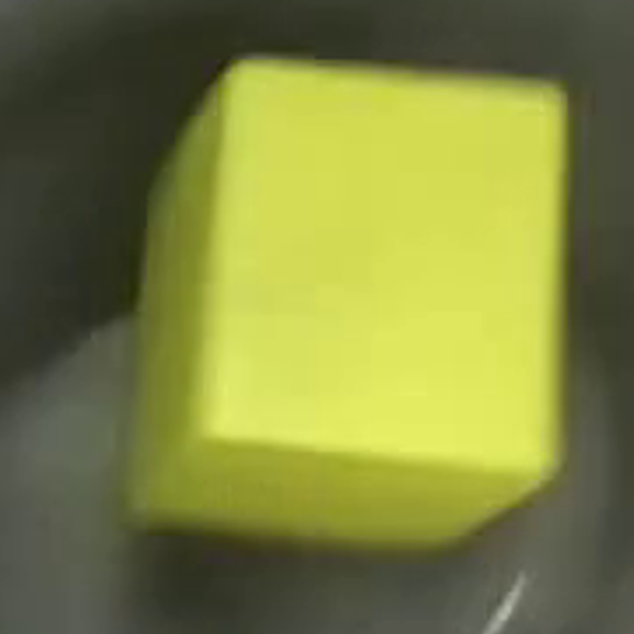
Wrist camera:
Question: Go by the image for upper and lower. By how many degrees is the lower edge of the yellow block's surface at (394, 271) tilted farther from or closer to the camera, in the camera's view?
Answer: 9 degrees closer

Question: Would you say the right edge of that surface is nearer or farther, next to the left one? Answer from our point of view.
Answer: Farther

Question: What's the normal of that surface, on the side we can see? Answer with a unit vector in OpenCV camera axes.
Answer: x=0.15, y=-0.14, z=-0.98

